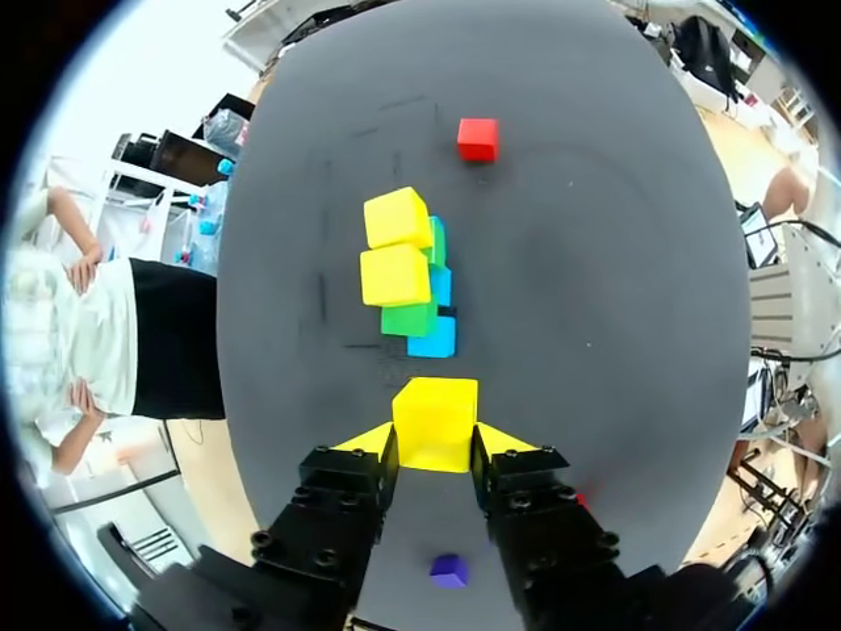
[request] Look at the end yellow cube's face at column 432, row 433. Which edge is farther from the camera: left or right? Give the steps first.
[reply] Normal (right, down, forward): x=-0.17, y=0.07, z=-0.98
Result: left
